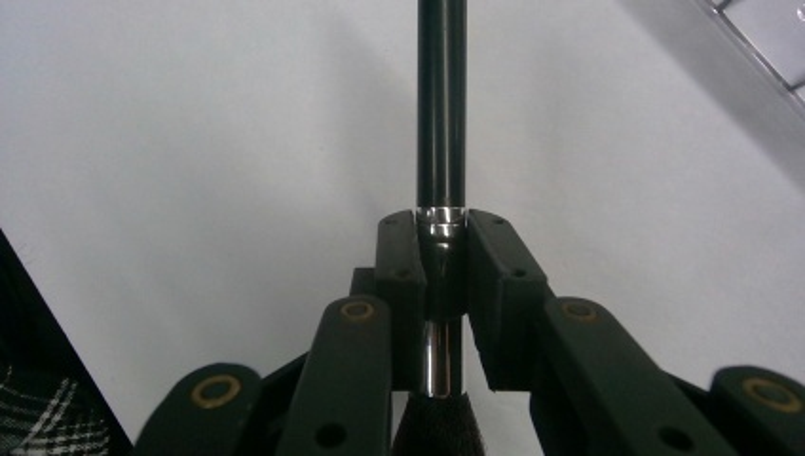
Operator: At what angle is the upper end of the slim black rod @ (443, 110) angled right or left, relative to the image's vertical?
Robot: Right by 2°.
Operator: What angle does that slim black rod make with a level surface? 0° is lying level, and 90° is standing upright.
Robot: 11°.
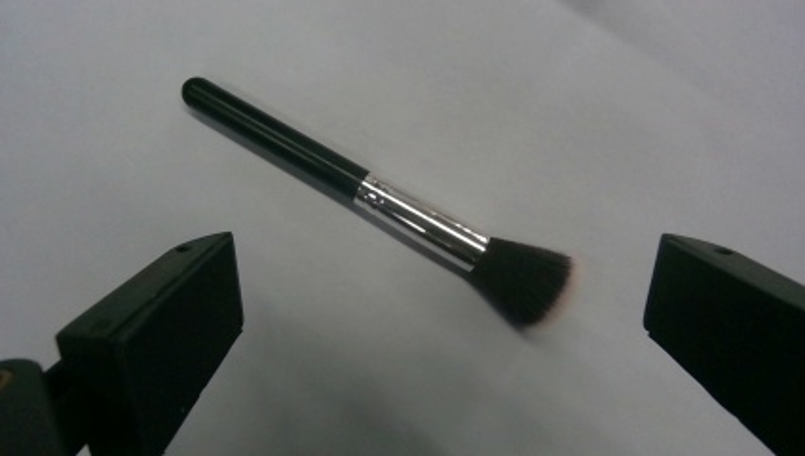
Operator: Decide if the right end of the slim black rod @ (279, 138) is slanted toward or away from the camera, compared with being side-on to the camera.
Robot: Toward.
